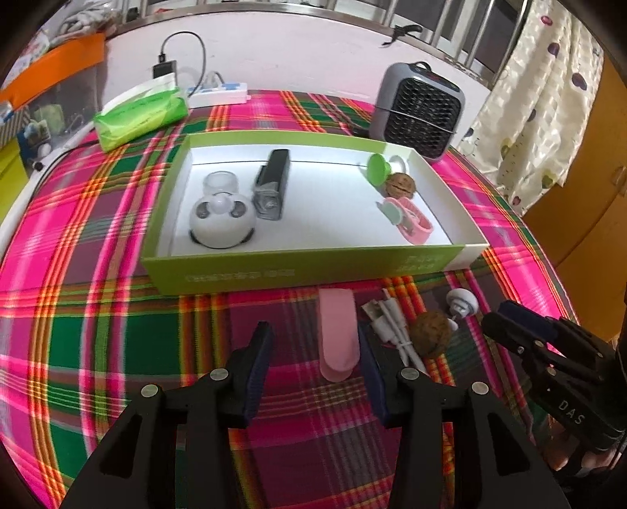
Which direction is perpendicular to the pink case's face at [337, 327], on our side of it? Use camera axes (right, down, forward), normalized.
x=0.02, y=-0.59, z=-0.81
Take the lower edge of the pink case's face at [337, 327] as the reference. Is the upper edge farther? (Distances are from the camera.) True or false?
true
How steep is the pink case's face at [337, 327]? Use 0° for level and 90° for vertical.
10°
